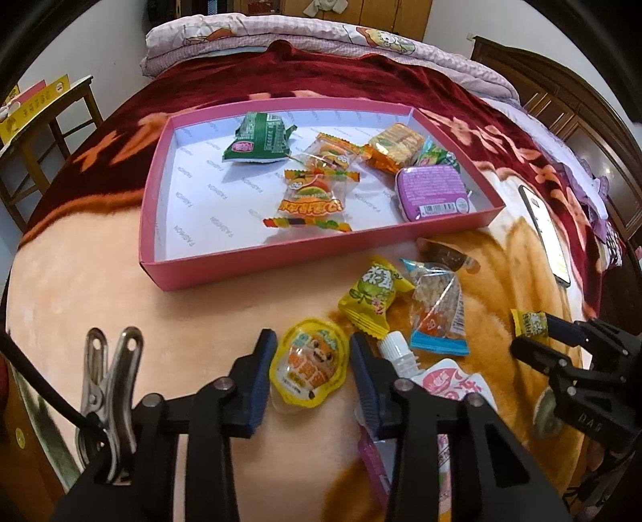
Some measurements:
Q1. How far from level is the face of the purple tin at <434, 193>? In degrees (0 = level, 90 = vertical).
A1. 28°

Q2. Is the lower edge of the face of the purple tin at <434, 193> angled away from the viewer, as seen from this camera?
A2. nope

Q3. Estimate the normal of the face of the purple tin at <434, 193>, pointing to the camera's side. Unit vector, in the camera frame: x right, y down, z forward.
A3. x=-0.01, y=-0.10, z=-0.99

